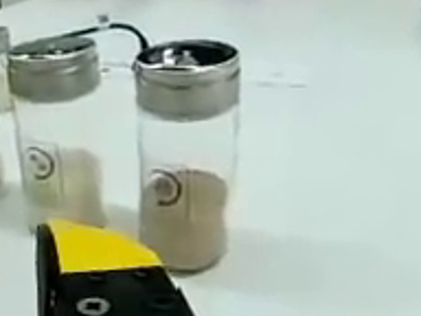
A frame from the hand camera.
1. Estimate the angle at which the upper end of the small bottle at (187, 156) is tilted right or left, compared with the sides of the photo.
1 deg right
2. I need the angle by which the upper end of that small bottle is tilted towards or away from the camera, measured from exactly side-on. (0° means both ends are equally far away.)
30 deg towards
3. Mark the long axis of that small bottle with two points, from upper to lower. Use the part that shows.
(184, 41) and (181, 270)
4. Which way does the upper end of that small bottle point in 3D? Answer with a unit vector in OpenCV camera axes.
[0.01, -0.88, -0.48]
